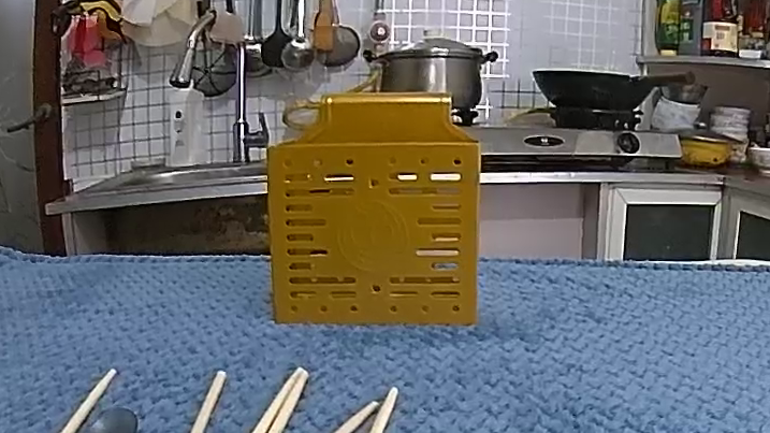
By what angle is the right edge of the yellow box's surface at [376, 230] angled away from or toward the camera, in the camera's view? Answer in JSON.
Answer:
{"direction": "toward", "degrees": 8}
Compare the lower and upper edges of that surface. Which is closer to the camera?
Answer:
Upper
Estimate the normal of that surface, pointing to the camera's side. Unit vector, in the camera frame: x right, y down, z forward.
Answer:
x=-0.12, y=0.17, z=-0.98
